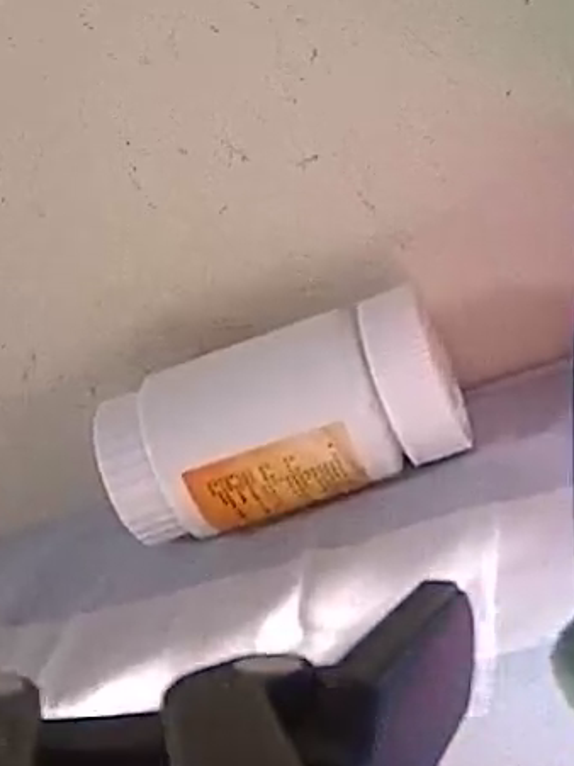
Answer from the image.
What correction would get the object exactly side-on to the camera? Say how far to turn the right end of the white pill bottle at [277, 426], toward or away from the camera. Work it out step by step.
Ends: right [453, 363]; left [104, 489]
Axis, left to right (right, down, forward): (0.92, -0.33, -0.19)
Result: Turn it 12° away from the camera
